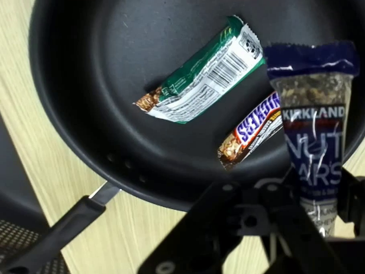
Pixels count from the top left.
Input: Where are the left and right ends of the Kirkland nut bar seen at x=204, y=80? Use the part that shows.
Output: x=151, y=121 and x=257, y=38
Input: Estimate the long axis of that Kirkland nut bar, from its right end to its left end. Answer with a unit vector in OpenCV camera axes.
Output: [-0.69, 0.51, 0.51]
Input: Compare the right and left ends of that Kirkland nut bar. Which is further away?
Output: left
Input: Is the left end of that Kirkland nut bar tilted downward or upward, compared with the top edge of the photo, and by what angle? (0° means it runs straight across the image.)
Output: down by 38 degrees
